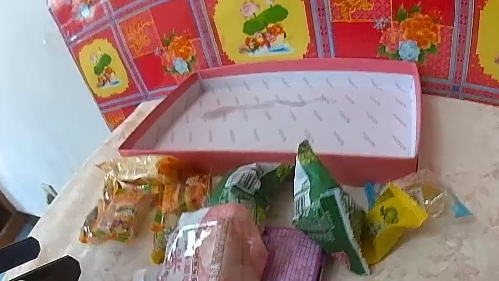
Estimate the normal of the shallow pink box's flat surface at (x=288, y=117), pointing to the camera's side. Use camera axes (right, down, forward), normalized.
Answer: [-0.27, -0.79, -0.55]
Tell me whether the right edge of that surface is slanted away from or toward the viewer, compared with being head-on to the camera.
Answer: toward
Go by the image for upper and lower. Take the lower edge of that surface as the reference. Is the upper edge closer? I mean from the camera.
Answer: no
